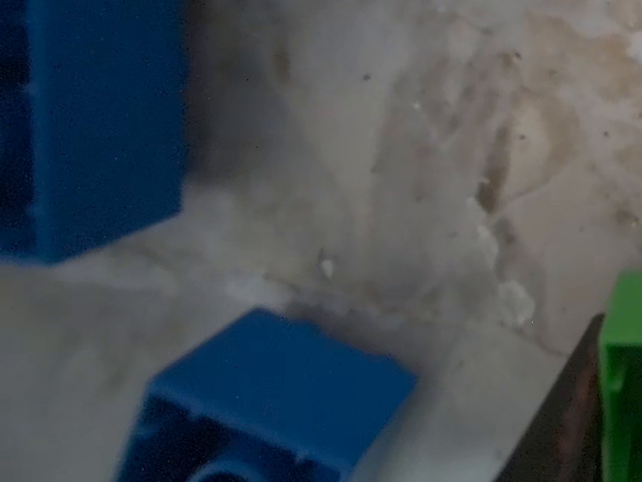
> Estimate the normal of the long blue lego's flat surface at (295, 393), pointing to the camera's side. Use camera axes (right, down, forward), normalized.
x=0.20, y=-0.80, z=-0.57
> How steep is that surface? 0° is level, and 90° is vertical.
88°
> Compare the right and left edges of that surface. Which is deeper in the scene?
right
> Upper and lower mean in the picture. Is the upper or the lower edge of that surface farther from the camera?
upper
